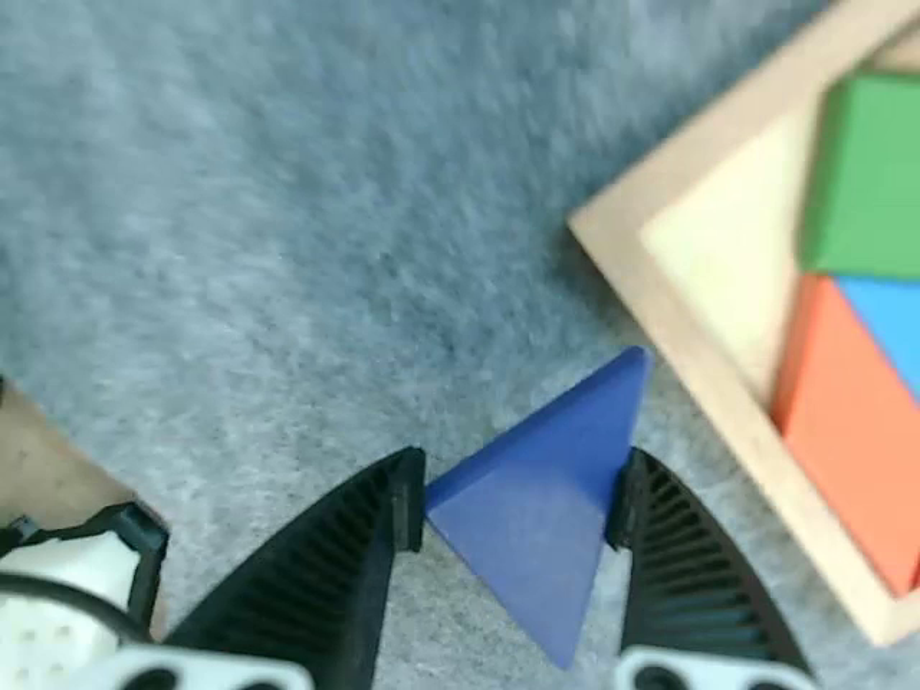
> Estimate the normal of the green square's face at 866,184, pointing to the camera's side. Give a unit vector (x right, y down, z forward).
(-0.09, 0.24, -0.97)
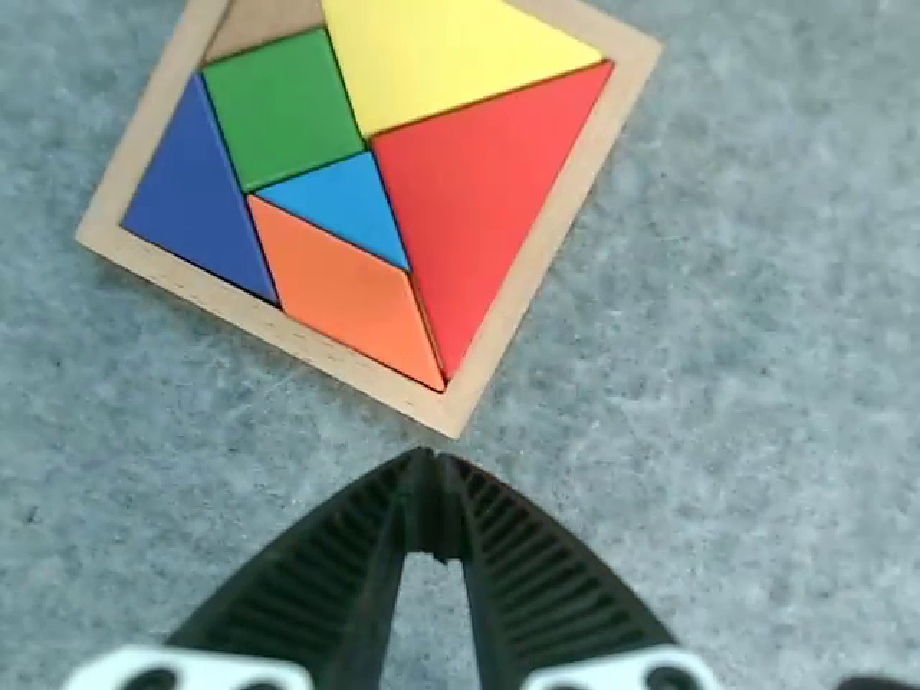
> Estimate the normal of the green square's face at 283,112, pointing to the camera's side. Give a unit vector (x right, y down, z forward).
(-0.06, 0.02, -1.00)
